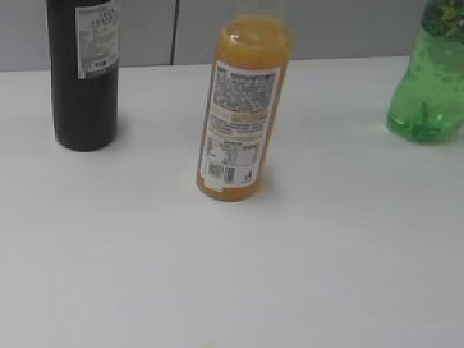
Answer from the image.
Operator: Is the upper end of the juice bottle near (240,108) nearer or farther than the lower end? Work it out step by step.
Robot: Ends: upper (259,8); lower (223,199)
Axis, lower to upper (right, down, forward): x=0.13, y=-0.80, z=-0.58
Result: Nearer
